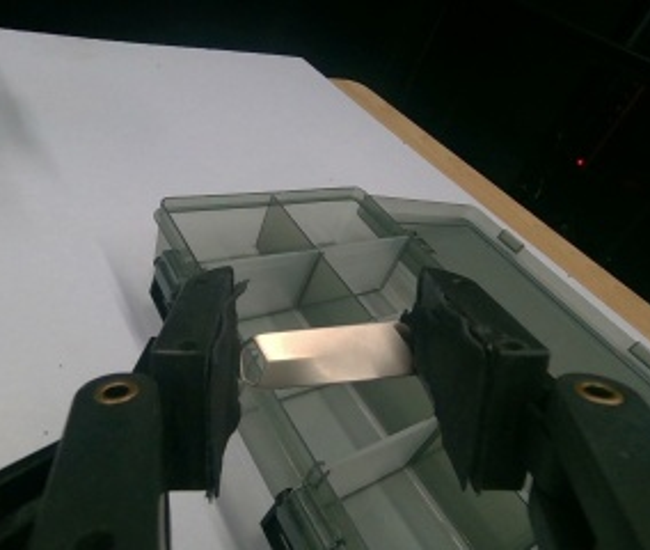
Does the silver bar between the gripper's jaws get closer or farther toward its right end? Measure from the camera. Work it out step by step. Ends: right (411, 352); left (240, 363)
Axis, left to right (right, down, forward): (0.96, -0.02, 0.28)
Result: farther
